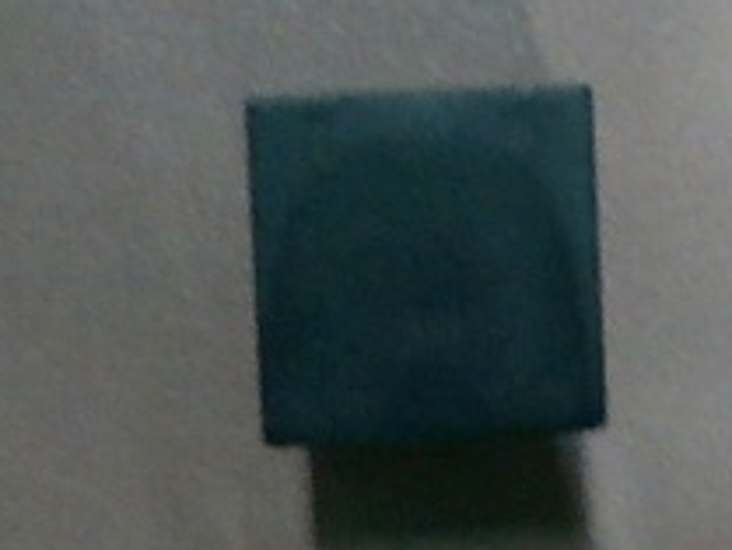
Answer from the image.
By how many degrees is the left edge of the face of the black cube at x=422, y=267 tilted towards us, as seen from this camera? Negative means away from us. -2
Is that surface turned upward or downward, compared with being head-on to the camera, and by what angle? up by 3 degrees
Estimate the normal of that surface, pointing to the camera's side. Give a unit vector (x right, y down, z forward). (-0.07, -0.04, -1.00)
